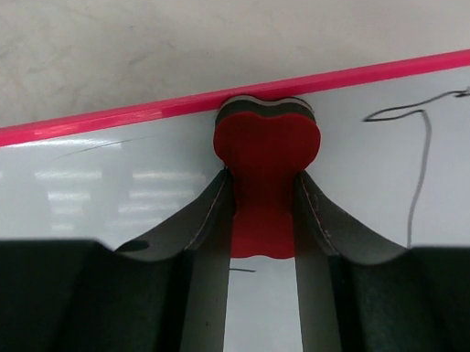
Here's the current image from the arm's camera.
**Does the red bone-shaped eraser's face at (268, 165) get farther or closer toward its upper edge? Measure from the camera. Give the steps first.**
Normal (right, down, forward): [-0.02, 0.51, -0.86]
Result: closer

